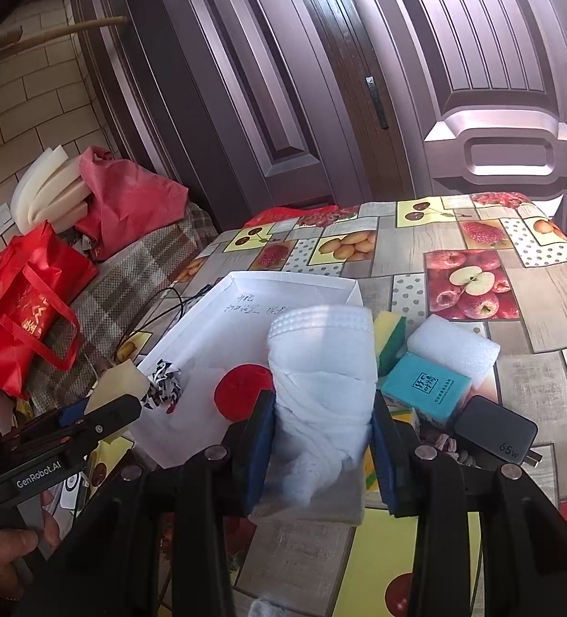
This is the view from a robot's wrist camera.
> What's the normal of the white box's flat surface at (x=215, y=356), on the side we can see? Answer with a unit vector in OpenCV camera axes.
x=-0.36, y=-0.75, z=-0.56
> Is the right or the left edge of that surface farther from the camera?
the left edge
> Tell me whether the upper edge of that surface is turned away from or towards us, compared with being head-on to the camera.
away from us
